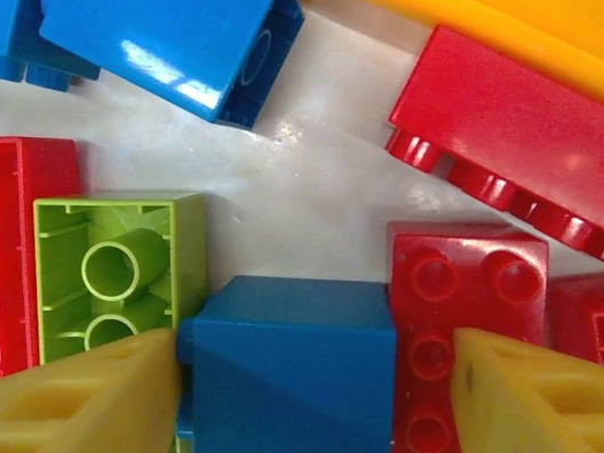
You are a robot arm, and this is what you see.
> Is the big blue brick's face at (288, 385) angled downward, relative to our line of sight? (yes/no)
yes
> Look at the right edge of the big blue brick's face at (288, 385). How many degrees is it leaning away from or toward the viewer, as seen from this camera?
7 degrees toward
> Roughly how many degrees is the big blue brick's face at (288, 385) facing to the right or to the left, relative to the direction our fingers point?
5 degrees left
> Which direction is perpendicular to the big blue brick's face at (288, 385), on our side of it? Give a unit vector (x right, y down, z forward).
x=-0.09, y=0.13, z=-0.99
